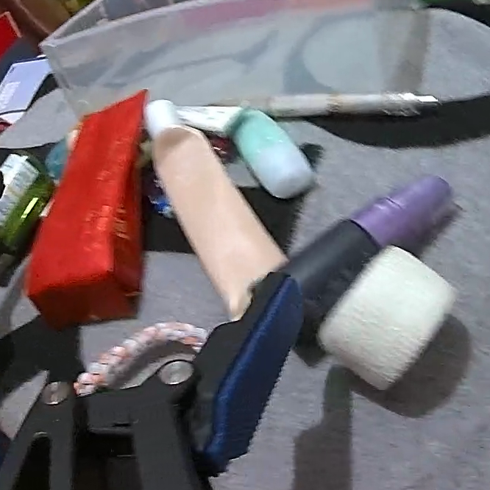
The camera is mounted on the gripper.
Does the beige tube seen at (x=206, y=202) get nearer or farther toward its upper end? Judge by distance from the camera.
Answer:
Farther.
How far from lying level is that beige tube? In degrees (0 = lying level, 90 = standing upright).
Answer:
8°.
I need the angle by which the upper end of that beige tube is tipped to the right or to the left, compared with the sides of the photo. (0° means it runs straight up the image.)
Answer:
Left by 29°.
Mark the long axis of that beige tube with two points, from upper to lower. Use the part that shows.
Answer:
(x=155, y=100) and (x=265, y=300)
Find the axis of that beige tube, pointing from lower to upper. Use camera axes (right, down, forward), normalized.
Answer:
[-0.43, -0.67, 0.61]
